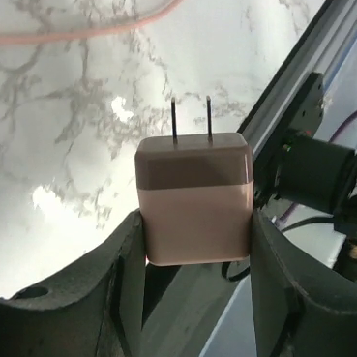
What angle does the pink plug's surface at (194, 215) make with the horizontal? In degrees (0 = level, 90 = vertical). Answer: 54 degrees
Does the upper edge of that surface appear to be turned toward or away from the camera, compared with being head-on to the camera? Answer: Toward
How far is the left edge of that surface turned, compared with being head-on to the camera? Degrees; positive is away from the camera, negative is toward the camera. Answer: 0
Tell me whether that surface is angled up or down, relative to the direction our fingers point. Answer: Up
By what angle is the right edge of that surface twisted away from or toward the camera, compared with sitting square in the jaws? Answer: 1 degree away
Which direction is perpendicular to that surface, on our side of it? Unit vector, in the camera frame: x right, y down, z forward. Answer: [-0.05, 0.39, -0.92]
